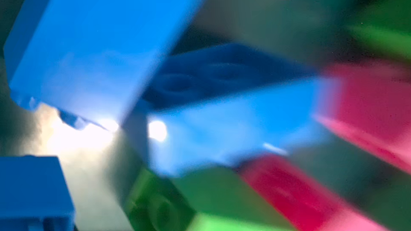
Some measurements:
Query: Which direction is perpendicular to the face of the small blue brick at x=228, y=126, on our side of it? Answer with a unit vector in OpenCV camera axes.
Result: x=0.54, y=0.48, z=-0.69
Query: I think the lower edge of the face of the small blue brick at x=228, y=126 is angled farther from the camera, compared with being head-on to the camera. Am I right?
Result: Yes
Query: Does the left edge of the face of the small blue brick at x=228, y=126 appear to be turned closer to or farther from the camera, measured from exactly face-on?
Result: Closer
